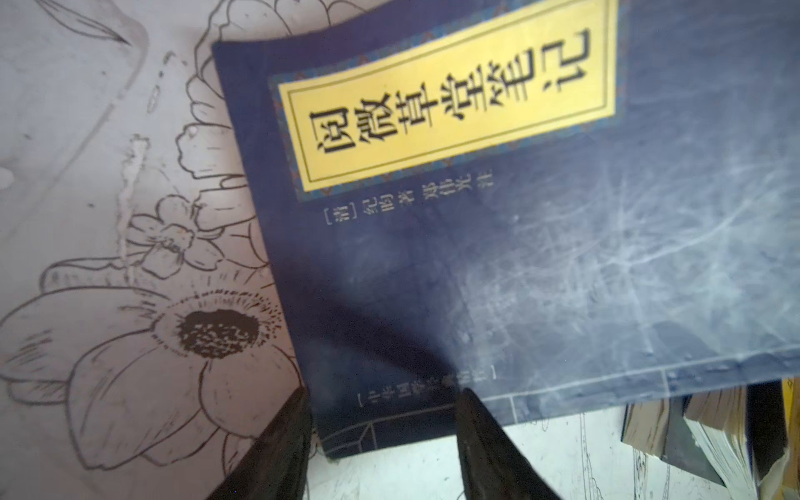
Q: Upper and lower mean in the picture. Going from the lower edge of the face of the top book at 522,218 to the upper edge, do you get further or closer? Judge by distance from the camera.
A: closer
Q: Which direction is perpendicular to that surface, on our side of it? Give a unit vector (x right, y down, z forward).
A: (-0.07, 0.26, -0.96)
